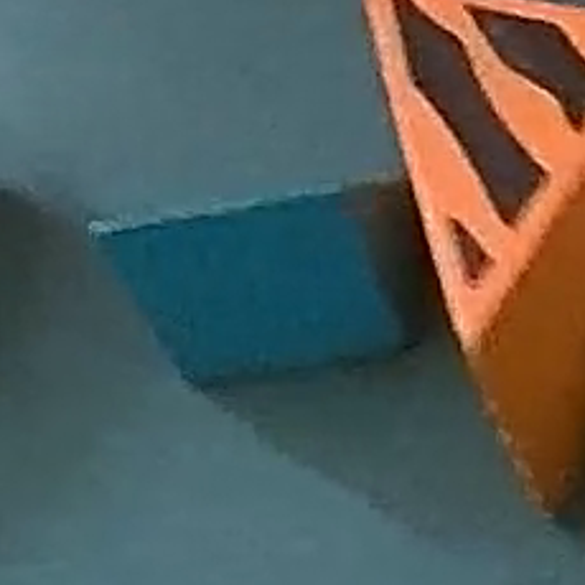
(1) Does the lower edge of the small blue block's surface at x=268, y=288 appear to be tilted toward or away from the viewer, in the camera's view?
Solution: away
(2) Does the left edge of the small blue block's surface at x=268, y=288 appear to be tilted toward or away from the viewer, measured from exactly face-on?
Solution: away
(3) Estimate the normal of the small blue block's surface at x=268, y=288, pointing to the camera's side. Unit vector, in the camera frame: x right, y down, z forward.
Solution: x=-0.19, y=0.73, z=-0.65
